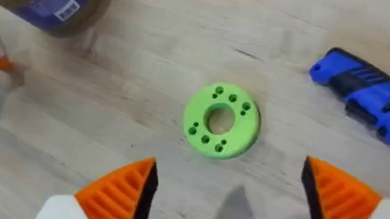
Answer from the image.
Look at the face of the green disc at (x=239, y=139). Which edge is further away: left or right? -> the left edge
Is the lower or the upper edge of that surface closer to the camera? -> the lower edge
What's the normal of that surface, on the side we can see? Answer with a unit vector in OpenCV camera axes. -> (-0.28, -0.29, -0.92)
